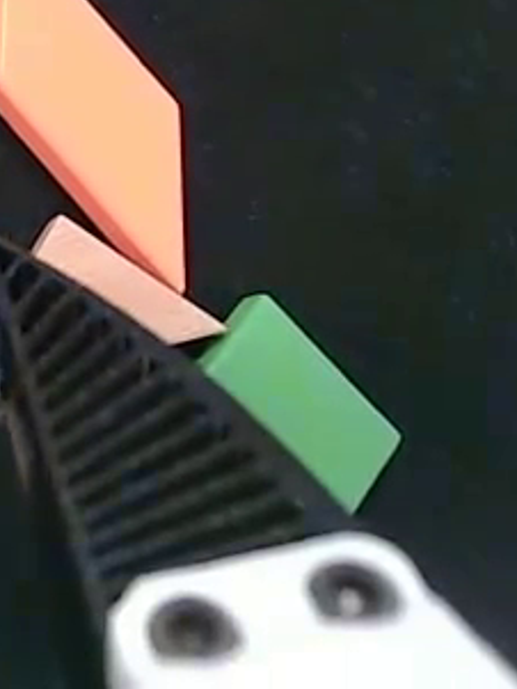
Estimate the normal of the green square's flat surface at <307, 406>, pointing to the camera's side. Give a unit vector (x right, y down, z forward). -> [0.48, -0.11, -0.87]
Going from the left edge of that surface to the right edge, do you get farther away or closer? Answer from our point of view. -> farther away
